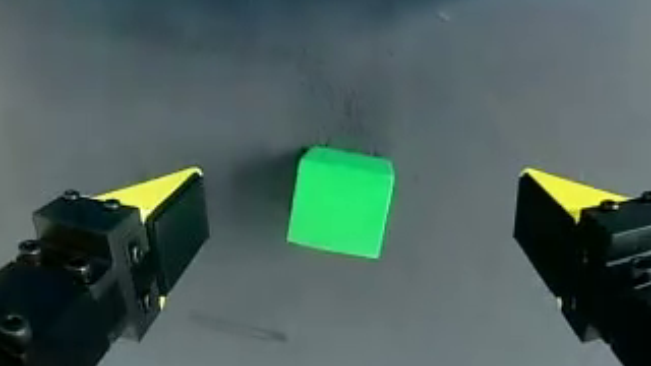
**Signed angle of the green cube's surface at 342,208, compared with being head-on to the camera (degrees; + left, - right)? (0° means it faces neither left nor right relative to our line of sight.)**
2

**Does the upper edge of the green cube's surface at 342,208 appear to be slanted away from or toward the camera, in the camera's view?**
Toward the camera.

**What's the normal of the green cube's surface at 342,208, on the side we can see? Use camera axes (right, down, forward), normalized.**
[-0.07, 0.23, -0.97]

